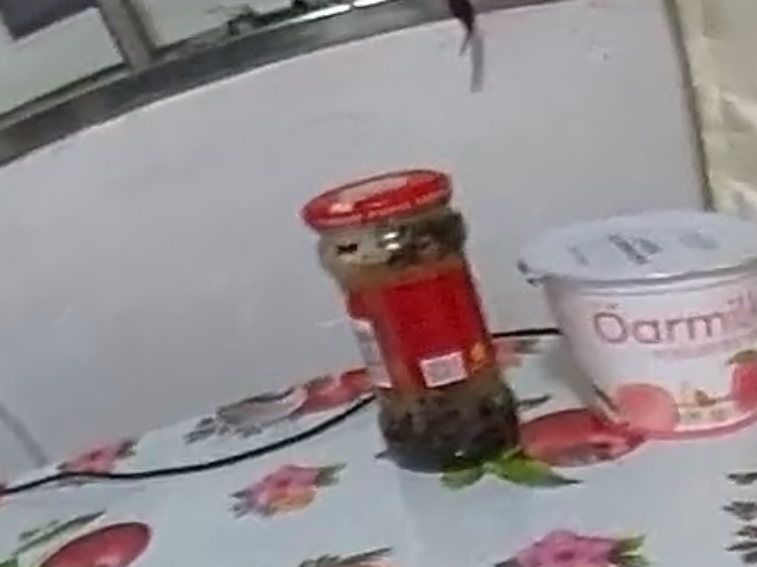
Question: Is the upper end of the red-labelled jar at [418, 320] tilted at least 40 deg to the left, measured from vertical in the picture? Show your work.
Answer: Ends: upper [374, 175]; lower [457, 468]
Result: Nope

